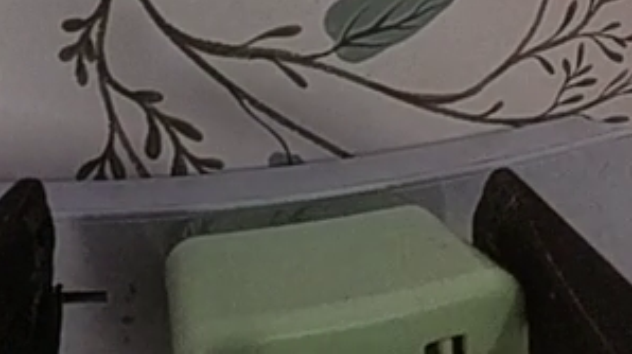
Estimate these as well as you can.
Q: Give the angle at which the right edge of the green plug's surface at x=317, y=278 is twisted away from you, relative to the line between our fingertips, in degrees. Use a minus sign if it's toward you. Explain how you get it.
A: Normal (right, down, forward): (-0.04, -0.93, -0.35)
Line between the fingertips: (1.00, -0.04, 0.07)
Result: -2
